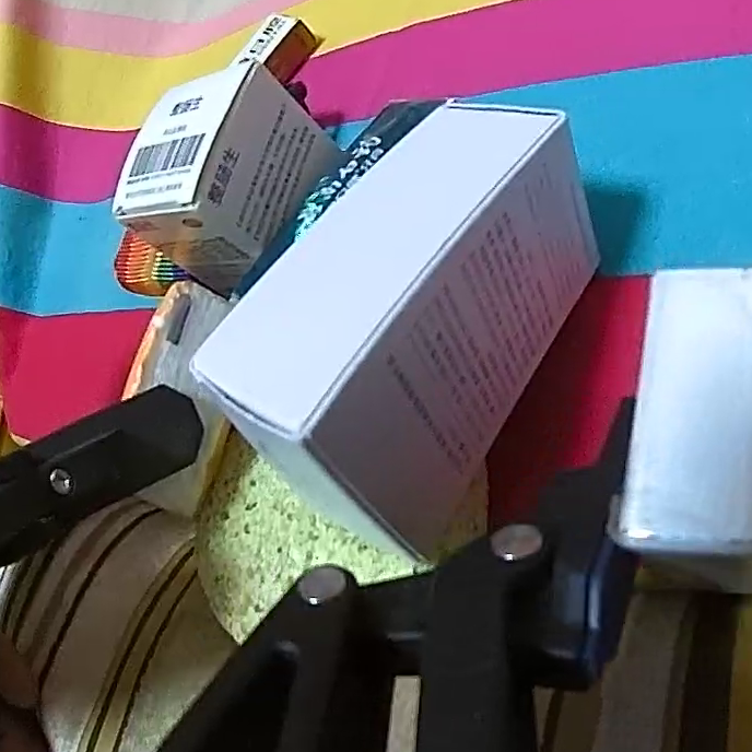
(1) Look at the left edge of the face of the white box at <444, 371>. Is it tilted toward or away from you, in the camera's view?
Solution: toward
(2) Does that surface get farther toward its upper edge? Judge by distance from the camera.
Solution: nope
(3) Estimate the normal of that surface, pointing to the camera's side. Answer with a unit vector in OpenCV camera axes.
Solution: [0.68, 0.22, -0.70]
